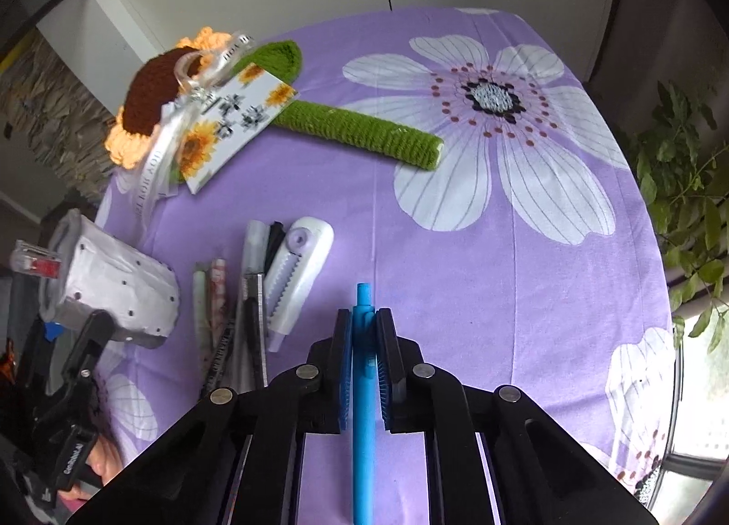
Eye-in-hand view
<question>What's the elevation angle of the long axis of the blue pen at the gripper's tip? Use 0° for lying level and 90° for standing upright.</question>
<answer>10 deg</answer>
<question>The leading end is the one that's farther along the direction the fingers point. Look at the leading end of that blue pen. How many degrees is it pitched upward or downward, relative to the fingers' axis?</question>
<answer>63 deg up</answer>
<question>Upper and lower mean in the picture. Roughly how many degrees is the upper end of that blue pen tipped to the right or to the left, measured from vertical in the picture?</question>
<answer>0 deg</answer>
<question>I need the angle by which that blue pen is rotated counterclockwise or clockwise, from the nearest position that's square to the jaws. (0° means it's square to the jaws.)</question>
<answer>0 deg</answer>
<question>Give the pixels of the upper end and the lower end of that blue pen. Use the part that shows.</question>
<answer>364,283 and 363,524</answer>
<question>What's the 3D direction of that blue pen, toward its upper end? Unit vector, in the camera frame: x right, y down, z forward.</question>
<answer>(0.00, -0.99, 0.15)</answer>
